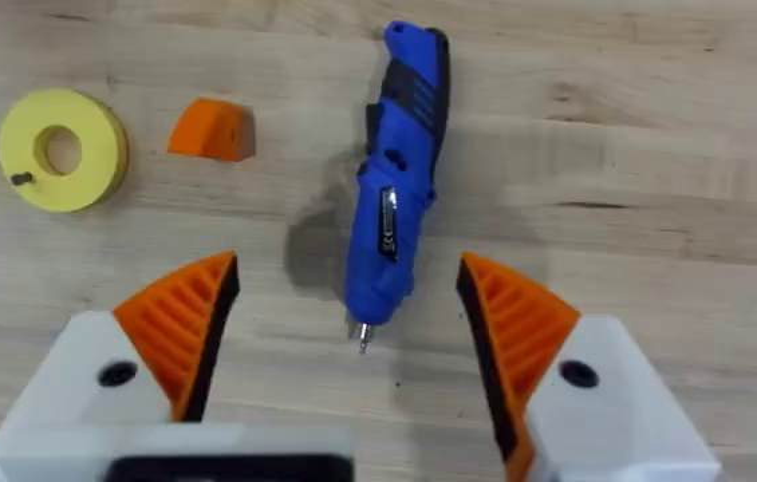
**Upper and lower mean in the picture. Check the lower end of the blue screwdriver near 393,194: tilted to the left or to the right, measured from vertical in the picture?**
to the left

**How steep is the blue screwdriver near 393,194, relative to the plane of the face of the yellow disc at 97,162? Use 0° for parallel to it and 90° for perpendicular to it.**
4 deg

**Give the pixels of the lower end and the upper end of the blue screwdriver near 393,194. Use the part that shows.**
361,352 and 427,25

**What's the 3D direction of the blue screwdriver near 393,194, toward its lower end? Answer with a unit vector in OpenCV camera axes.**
(-0.20, 0.98, 0.06)

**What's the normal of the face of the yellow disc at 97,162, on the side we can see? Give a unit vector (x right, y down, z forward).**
(0.04, 0.14, -0.99)

